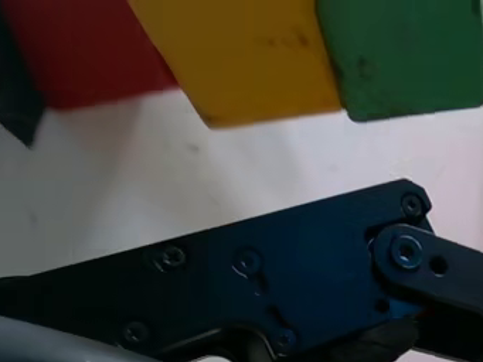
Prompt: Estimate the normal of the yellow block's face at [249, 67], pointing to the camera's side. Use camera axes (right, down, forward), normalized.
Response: [-0.35, 0.62, -0.70]

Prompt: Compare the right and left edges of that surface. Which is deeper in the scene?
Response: The left edge

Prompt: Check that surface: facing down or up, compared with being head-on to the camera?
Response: Down

